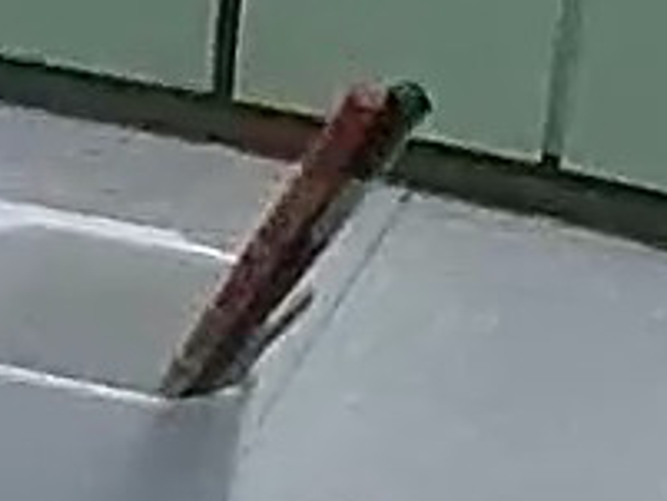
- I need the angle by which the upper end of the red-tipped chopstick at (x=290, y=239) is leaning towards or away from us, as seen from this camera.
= 46° towards
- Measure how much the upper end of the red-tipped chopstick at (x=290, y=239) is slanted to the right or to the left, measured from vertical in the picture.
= 35° right
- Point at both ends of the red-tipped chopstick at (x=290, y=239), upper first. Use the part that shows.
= (x=403, y=75) and (x=176, y=402)
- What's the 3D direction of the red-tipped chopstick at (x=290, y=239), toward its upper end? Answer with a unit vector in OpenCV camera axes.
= [0.42, -0.57, -0.70]
